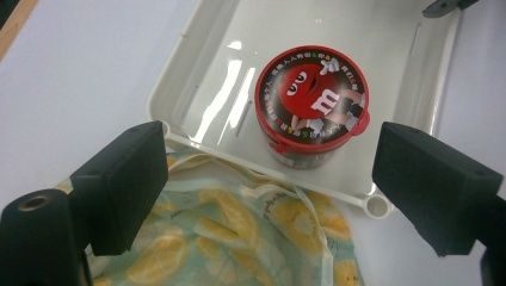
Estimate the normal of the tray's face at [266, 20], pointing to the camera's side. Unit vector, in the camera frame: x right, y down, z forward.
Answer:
(-0.13, -0.27, -0.95)
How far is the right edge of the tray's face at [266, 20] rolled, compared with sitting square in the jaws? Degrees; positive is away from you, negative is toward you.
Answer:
-7
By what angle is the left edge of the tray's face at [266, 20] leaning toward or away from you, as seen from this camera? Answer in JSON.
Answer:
{"direction": "away", "degrees": 7}
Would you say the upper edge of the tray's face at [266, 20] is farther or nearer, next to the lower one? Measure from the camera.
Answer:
Farther
